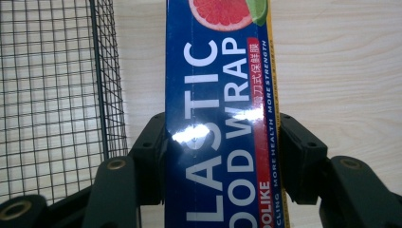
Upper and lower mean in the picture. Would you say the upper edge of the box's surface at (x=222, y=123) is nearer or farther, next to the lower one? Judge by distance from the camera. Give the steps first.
Normal (right, down, forward): x=-0.05, y=-0.18, z=-0.98
Result: Farther
